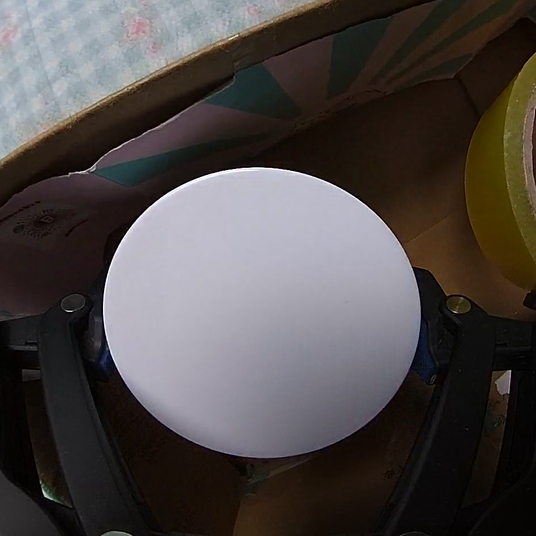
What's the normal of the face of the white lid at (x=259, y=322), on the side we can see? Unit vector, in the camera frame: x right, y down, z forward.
(0.00, -0.03, -1.00)

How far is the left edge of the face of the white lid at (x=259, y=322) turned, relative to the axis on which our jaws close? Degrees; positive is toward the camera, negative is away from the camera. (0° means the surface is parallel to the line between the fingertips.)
-1

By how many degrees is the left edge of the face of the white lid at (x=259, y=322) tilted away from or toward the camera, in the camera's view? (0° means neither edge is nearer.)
Away by 1°.

